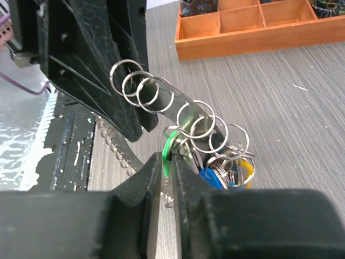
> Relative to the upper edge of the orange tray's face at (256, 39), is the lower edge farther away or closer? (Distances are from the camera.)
Farther away.
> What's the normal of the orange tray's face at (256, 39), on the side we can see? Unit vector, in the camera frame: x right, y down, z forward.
x=-0.07, y=0.85, z=-0.52
